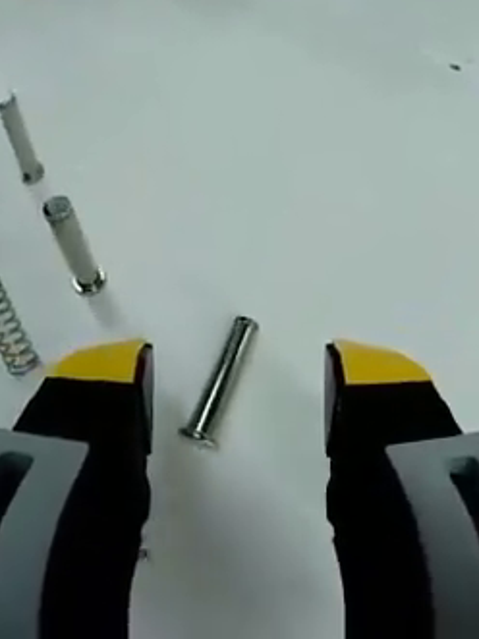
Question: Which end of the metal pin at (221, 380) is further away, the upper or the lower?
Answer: the upper end

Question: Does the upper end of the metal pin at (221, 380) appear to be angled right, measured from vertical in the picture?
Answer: yes

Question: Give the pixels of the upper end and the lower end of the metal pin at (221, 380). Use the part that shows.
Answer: (247, 317) and (194, 442)

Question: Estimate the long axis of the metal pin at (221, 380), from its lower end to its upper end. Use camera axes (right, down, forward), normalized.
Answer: [0.35, -0.86, 0.38]

